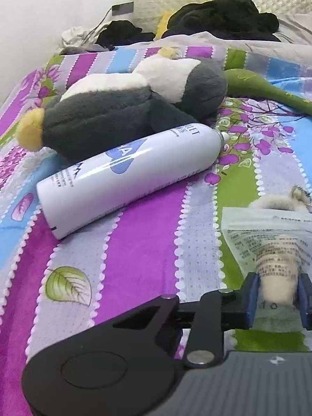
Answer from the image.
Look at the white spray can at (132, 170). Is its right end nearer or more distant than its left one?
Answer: More distant.
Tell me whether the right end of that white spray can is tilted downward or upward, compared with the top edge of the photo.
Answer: Up.
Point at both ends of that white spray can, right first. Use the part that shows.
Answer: (227, 135) and (44, 215)
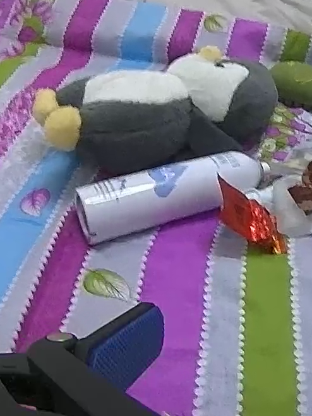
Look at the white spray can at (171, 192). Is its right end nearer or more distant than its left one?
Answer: More distant.
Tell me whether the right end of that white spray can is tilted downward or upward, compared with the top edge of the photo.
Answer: Up.
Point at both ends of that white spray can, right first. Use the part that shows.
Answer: (263, 161) and (80, 224)
